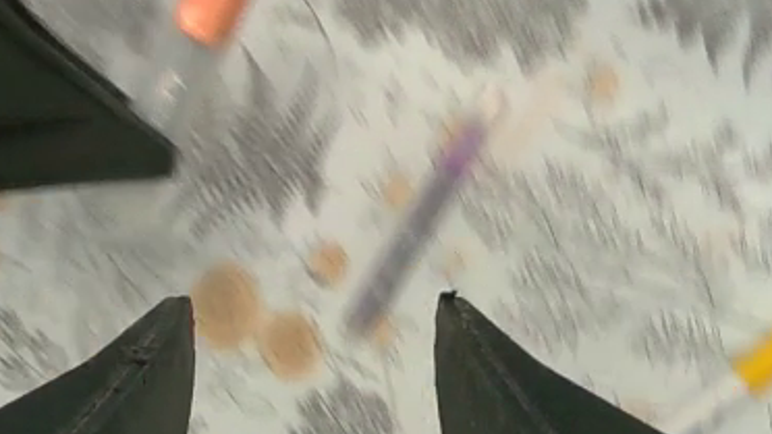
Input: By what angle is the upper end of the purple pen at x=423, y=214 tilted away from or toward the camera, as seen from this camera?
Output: Away by 2°
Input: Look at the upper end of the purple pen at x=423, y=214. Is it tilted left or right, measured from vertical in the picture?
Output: Right
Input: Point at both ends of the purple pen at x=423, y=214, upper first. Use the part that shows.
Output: x=496, y=92 and x=352, y=334
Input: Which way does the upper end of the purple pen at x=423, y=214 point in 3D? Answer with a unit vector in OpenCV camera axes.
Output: (0.51, -0.86, 0.01)
